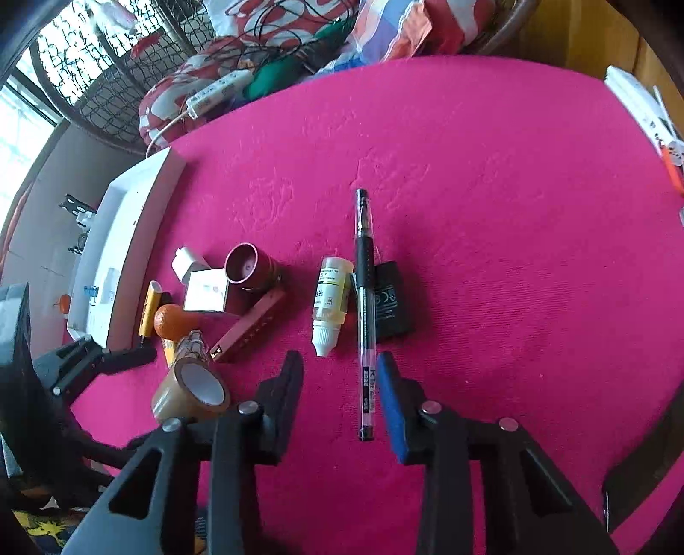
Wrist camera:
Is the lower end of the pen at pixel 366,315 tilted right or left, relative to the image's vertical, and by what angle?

1 degree right

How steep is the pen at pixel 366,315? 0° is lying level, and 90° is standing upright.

1 degree

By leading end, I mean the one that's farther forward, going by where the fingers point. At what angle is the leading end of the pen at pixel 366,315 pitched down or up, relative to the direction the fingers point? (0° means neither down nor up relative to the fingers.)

61 degrees up

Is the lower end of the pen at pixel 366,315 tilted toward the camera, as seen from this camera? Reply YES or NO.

YES

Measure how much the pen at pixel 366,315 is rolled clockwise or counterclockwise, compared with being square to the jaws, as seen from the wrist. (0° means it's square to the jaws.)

1 degree counterclockwise

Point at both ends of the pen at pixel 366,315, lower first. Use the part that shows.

367,441 and 361,189

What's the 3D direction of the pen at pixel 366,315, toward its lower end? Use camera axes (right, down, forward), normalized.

x=0.01, y=0.96, z=-0.29

